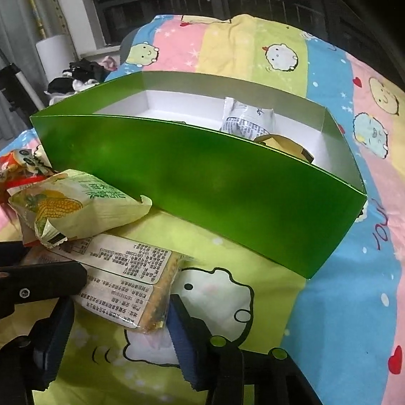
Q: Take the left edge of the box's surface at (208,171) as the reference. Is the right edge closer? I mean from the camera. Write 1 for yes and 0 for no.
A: 1
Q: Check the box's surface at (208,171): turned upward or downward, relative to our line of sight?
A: Down.
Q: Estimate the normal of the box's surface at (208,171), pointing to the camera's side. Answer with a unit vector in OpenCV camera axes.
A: (-0.42, 0.60, -0.68)
